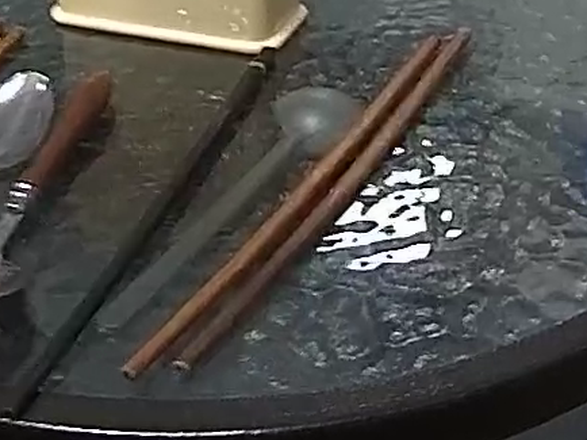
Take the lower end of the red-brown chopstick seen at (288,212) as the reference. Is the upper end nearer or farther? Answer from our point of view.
farther
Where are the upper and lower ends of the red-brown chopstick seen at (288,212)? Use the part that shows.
(439,36) and (127,376)
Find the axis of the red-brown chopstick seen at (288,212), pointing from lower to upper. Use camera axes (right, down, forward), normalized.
(0.47, -0.54, 0.70)
